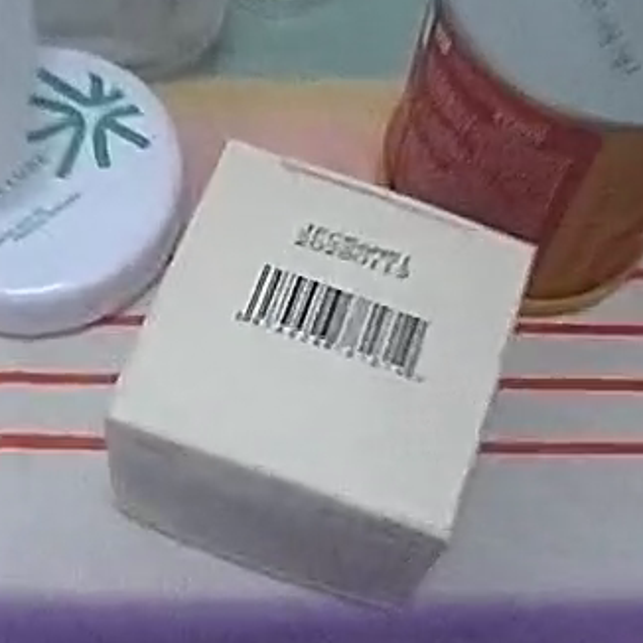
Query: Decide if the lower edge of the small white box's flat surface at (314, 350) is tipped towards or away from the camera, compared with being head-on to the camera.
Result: Towards the camera.
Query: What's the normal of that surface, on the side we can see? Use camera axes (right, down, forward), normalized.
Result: x=0.10, y=-0.41, z=-0.91
